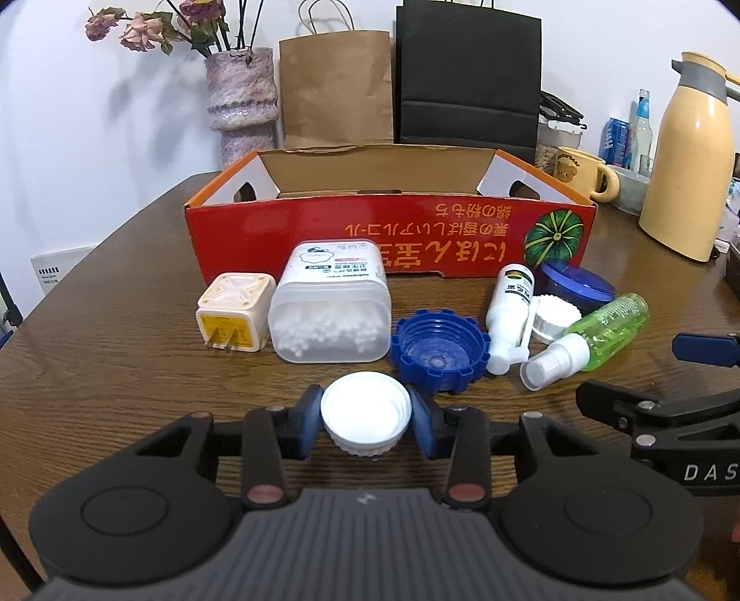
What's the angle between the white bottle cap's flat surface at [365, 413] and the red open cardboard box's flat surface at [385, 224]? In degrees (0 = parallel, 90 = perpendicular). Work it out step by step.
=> Normal (right, down, forward): x=0.05, y=-0.79, z=-0.62
Other normal: x=0.07, y=0.61, z=-0.79
Result: 89°.
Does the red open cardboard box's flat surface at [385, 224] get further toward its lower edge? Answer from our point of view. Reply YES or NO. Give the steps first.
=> Normal (right, down, forward): x=0.07, y=0.61, z=-0.79
Result: YES
